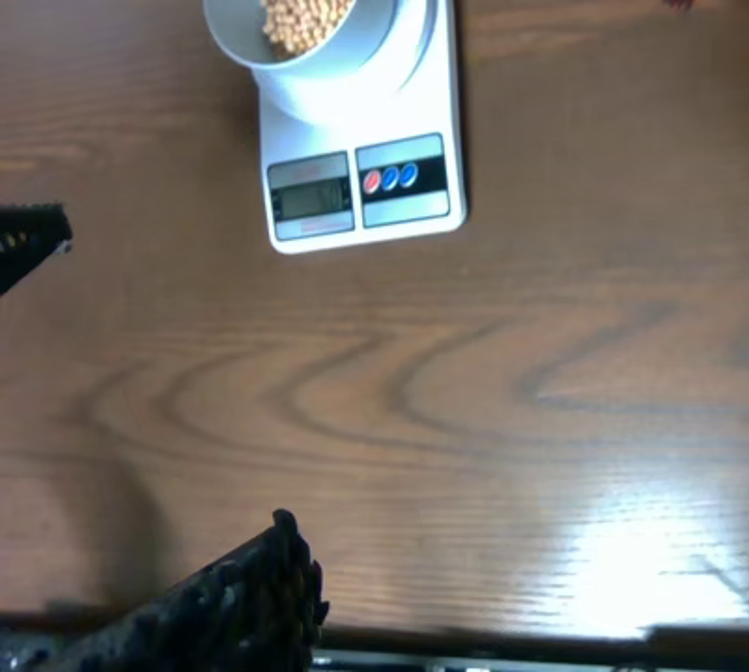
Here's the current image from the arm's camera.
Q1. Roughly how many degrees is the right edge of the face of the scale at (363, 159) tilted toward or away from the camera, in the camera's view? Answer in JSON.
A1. {"direction": "toward", "degrees": 35}

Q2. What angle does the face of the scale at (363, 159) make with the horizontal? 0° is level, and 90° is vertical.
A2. 6°.

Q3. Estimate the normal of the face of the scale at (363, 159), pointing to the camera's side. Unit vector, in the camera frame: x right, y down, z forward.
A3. x=-0.56, y=0.07, z=-0.82

